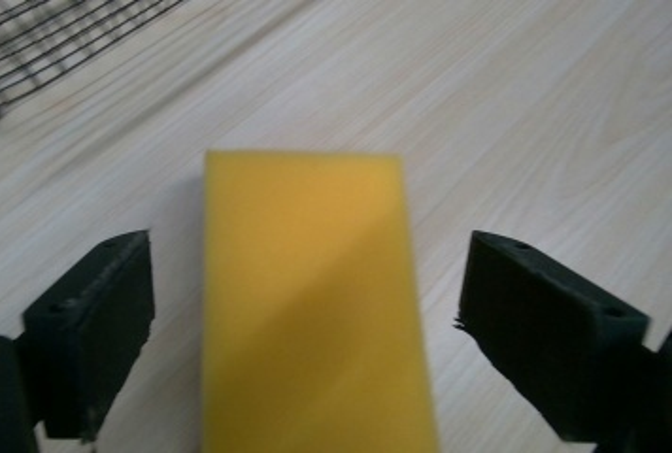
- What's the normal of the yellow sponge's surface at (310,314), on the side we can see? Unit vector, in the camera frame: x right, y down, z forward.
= [0.25, -0.29, -0.92]
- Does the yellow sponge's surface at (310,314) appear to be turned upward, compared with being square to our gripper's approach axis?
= Yes
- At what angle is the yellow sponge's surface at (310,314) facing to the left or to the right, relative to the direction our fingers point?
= 7 deg to the right
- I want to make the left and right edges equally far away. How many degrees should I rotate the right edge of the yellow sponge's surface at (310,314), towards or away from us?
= Turn it 11 deg towards us
